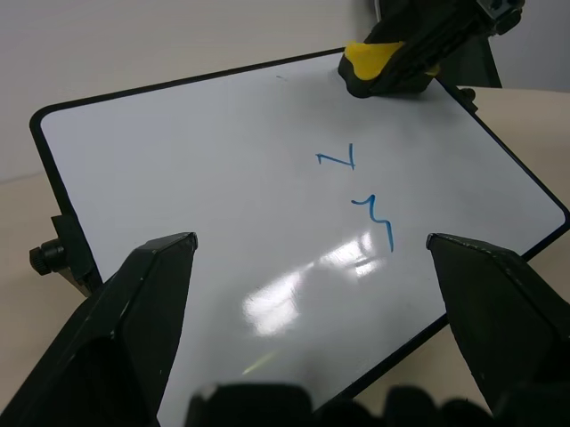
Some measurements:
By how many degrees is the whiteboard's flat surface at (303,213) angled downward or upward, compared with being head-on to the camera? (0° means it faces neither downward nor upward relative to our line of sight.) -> 31° upward.
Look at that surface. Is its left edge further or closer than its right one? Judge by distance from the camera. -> Closer.
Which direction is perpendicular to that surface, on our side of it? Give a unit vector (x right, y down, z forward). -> [0.22, -0.50, -0.84]
